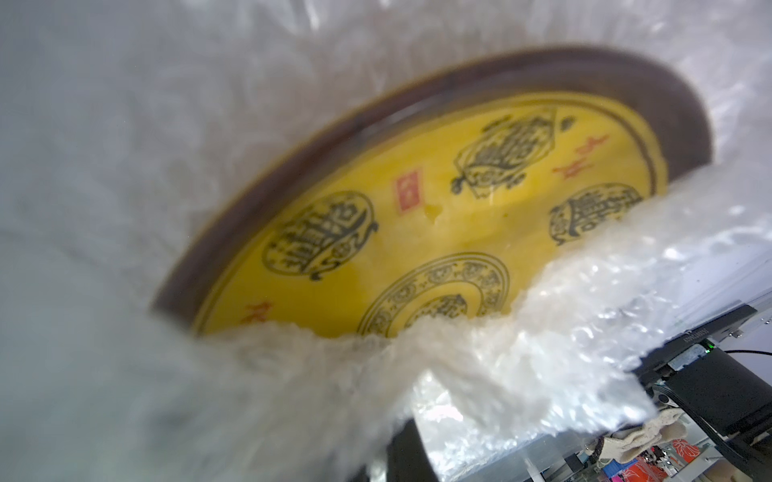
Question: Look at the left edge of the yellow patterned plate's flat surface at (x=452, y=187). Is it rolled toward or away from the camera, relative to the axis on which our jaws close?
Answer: toward

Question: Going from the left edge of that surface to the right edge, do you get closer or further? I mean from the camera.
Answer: further

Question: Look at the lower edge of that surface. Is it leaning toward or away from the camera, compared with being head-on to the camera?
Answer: away

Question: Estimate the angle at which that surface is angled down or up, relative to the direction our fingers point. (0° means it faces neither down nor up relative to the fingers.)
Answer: 14 deg down

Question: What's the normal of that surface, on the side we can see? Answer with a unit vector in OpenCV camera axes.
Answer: [0.25, 0.65, -0.72]

